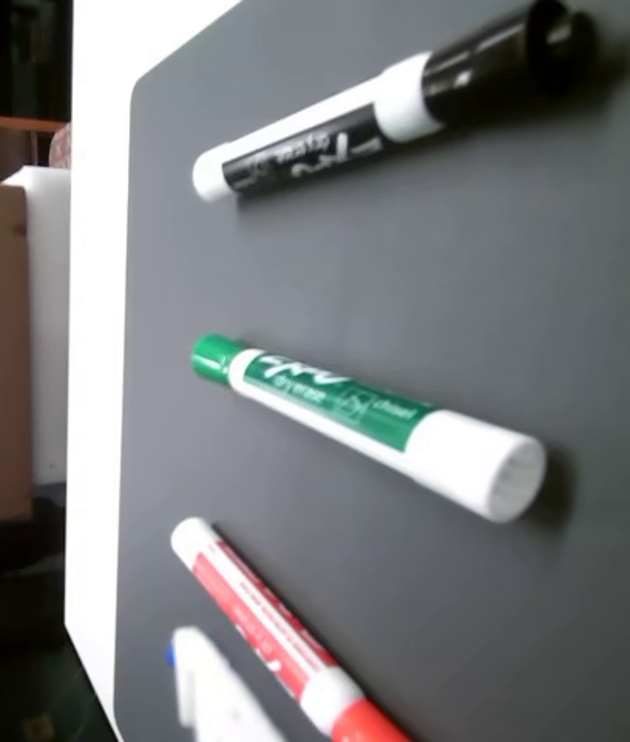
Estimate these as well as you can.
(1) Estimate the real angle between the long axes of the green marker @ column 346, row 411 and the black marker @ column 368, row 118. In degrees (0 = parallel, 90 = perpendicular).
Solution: 8°
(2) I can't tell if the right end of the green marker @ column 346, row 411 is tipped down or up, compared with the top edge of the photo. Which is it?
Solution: down
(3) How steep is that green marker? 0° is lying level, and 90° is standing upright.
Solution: 0°
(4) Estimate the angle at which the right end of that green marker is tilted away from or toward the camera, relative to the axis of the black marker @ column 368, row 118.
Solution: away from the camera by 1°
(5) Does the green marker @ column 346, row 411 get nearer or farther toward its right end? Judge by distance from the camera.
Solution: nearer
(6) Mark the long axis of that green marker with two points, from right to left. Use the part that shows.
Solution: column 535, row 493 and column 194, row 346
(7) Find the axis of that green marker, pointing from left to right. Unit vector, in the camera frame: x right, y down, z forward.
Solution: [0.64, 0.25, -0.73]
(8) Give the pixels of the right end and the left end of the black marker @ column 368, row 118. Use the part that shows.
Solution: column 592, row 35 and column 195, row 188
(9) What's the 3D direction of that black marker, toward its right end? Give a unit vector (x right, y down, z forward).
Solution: [0.66, 0.11, -0.74]
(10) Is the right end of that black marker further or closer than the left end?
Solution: closer
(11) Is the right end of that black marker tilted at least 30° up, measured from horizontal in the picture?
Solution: nope
